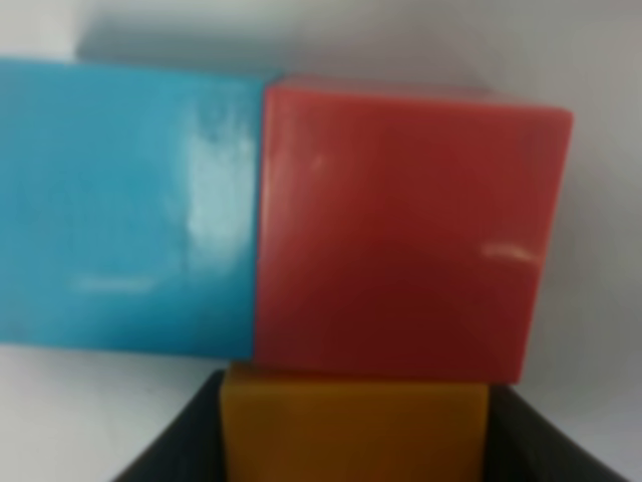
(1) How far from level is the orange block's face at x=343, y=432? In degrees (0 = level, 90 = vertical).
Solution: 2 degrees
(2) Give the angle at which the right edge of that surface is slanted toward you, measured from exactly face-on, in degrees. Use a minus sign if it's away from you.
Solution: -3
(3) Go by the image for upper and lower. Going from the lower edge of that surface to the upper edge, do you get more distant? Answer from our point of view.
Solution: no
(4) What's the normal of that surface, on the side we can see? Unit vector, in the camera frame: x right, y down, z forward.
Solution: (0.01, 0.30, -0.96)
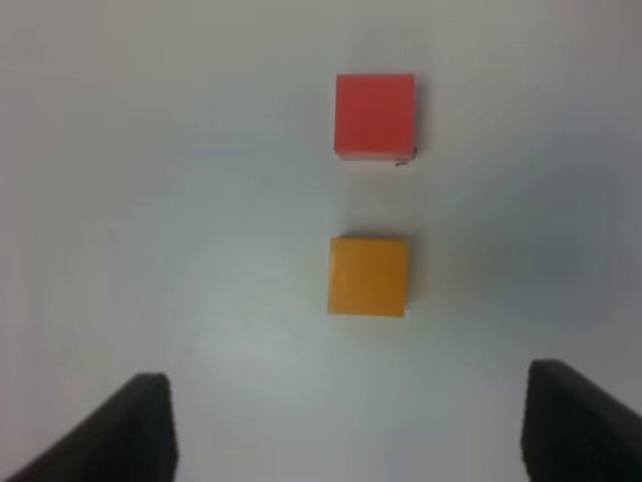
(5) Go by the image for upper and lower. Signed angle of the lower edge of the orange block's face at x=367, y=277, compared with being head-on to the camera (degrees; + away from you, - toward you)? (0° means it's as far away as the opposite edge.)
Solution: 6
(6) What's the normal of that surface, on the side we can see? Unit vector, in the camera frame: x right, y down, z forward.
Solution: (-0.09, 0.05, -0.99)
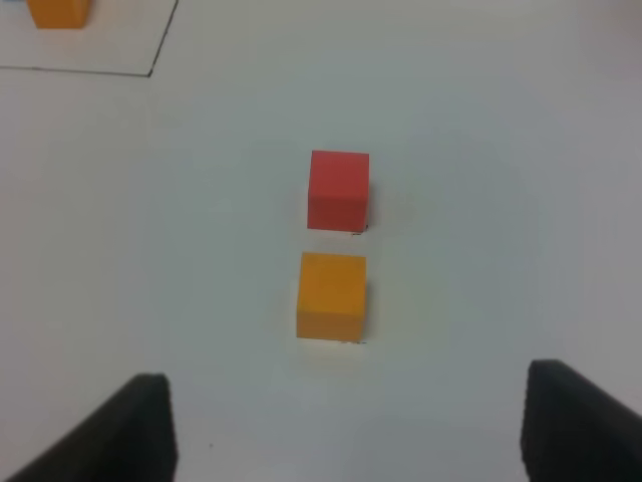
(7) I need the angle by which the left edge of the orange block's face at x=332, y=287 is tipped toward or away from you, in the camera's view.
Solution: 4 degrees toward
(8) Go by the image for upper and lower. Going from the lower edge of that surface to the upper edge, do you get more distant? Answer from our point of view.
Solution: yes
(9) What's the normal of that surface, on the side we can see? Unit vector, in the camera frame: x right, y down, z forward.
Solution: (0.05, -0.50, -0.86)
